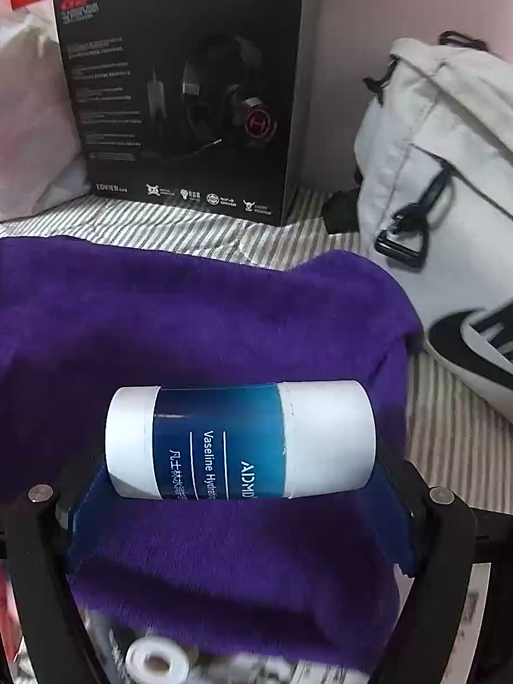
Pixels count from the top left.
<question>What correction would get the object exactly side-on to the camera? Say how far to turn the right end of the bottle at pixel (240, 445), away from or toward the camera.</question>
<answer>turn it 2° toward the camera</answer>
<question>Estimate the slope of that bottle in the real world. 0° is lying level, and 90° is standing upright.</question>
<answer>1°</answer>
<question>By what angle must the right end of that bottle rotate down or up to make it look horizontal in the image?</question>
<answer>turn it 2° down</answer>
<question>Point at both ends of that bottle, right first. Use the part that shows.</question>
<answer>(375, 435) and (105, 443)</answer>
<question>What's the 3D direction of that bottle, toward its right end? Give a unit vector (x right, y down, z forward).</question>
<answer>[1.00, -0.02, 0.09]</answer>
